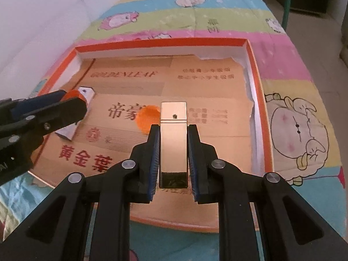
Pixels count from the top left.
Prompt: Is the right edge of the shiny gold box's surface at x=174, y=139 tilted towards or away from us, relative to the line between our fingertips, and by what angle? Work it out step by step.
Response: Normal (right, down, forward): x=-0.07, y=-0.35, z=-0.94
Line between the fingertips: x=1.00, y=0.00, z=0.00
Result: 4 deg towards us.

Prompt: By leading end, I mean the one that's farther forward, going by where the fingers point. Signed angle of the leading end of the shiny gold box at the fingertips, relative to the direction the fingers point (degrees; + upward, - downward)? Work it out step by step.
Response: Ends: upper x=174, y=101; lower x=173, y=188
Axis, lower to upper (right, down, forward): x=0.01, y=-0.95, z=0.32
Fingers: x=0.00, y=-0.50, z=0.87
Result: 42

